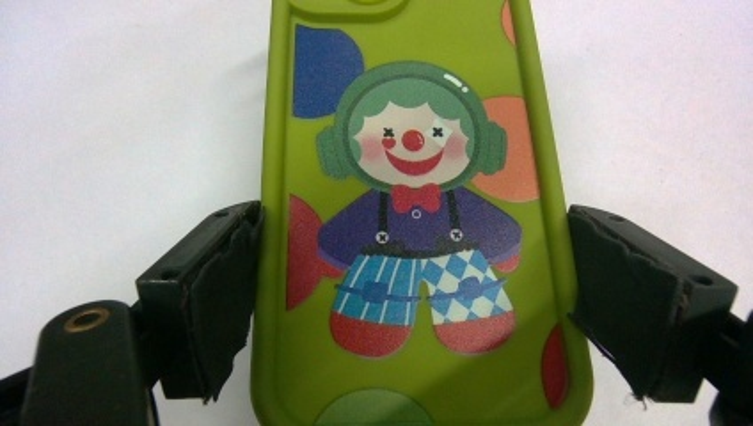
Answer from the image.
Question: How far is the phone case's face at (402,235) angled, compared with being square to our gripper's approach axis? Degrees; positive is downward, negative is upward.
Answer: -33

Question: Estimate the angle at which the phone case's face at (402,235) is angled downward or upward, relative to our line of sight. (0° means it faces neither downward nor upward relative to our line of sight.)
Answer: upward by 12 deg

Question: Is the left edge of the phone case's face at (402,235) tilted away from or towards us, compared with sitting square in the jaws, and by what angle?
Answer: towards us by 2 deg

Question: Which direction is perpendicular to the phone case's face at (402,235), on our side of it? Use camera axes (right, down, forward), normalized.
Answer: (0.04, -0.27, -0.96)

